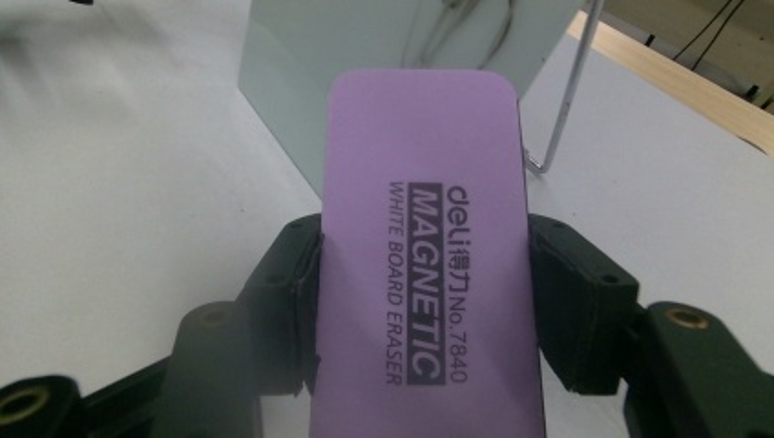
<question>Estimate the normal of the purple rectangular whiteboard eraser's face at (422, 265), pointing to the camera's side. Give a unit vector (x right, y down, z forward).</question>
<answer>(-0.04, -0.22, -0.98)</answer>
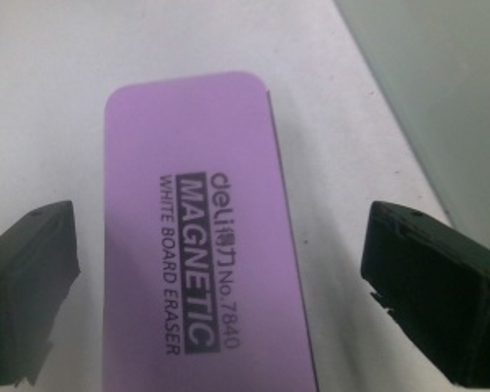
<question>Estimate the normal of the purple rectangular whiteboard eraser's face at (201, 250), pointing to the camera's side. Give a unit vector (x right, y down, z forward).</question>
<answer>(0.04, -0.34, -0.94)</answer>
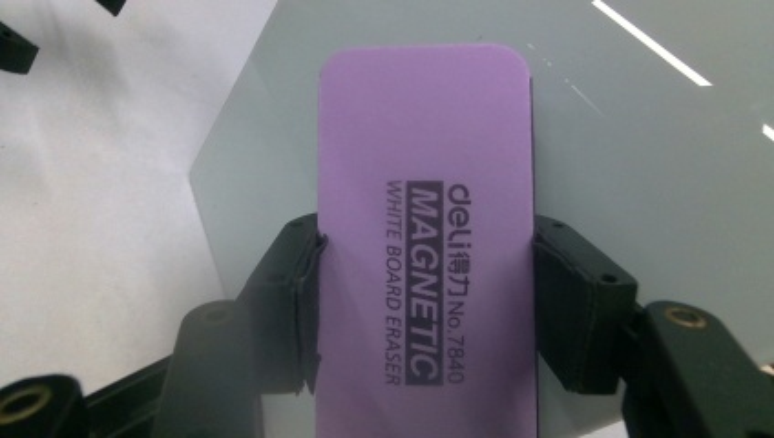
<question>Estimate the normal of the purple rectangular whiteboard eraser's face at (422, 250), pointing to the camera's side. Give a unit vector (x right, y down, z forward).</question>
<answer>(-0.12, -0.05, -0.99)</answer>
